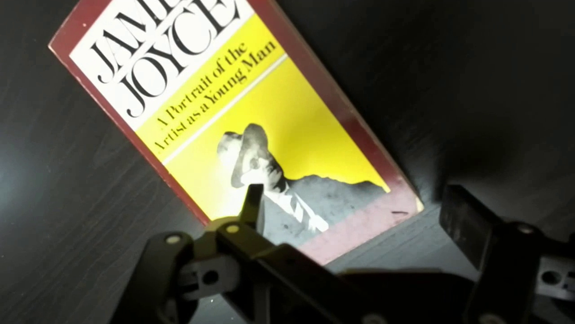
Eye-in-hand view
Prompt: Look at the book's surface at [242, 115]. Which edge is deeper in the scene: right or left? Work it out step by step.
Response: Normal (right, down, forward): (-0.21, 0.33, -0.92)
Result: Left.

